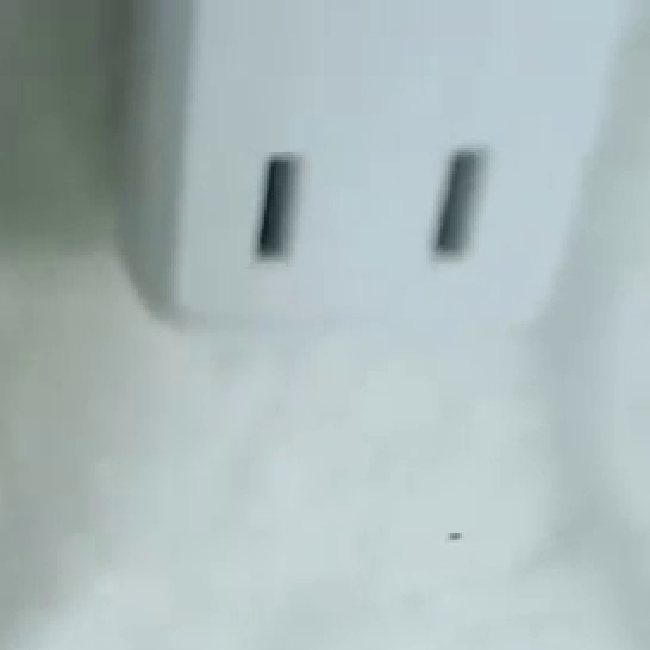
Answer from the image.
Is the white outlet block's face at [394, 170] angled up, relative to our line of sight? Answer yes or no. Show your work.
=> Normal (right, down, forward): (0.26, 0.32, -0.91)
Result: No.
